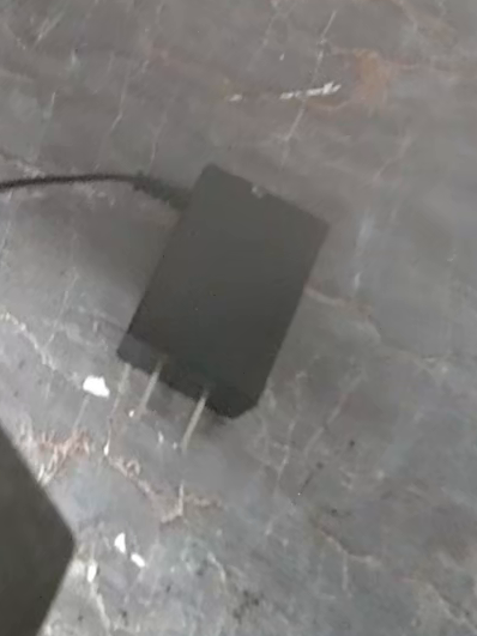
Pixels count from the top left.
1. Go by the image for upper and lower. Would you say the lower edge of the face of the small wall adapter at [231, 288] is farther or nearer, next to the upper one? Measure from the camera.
Nearer
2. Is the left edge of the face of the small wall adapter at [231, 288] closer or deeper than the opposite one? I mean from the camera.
Closer
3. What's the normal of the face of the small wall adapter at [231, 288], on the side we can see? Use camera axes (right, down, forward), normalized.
[0.26, -0.27, -0.93]
